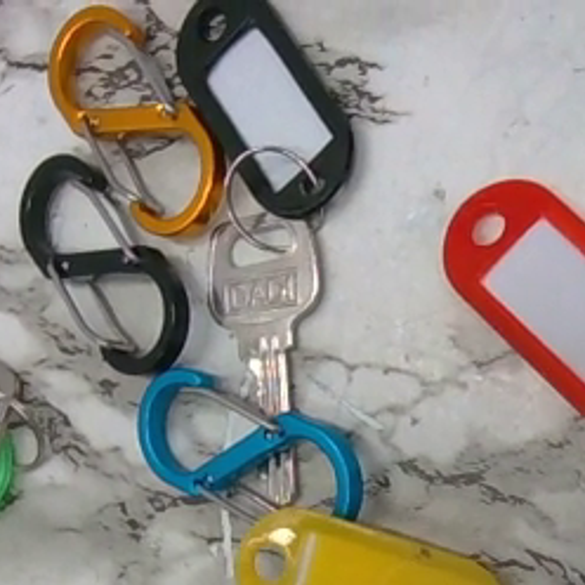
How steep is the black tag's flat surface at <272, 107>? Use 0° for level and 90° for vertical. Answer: 3 deg
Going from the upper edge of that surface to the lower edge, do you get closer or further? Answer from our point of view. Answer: Closer
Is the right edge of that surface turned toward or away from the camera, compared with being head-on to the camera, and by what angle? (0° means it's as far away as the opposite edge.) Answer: 38 deg toward
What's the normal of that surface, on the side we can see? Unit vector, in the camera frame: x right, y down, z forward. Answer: x=-0.57, y=-0.23, z=-0.79
